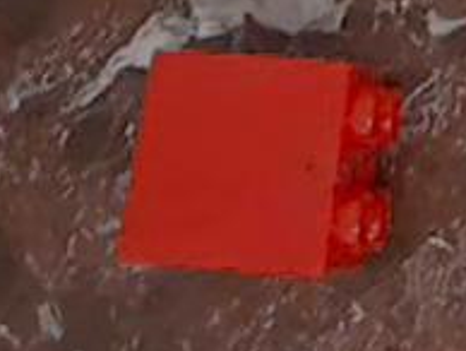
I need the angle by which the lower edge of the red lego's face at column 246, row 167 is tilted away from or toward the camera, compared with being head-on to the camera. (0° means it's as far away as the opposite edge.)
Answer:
Toward by 1 degree
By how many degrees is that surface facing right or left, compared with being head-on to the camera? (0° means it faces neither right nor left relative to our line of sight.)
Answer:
Left by 17 degrees
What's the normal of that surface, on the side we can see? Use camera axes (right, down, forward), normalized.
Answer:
(-0.29, -0.02, -0.96)
